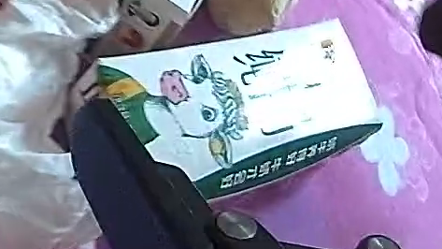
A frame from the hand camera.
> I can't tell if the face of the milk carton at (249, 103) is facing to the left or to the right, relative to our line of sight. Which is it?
Right
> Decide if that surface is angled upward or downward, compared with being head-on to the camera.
Up
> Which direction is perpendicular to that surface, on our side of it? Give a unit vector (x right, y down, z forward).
[0.54, -0.38, -0.75]
